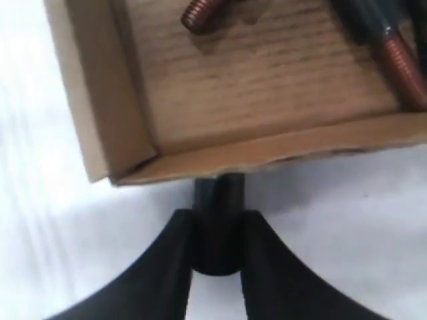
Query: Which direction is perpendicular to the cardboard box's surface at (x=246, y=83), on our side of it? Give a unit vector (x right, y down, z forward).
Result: (0.01, 0.13, -0.99)
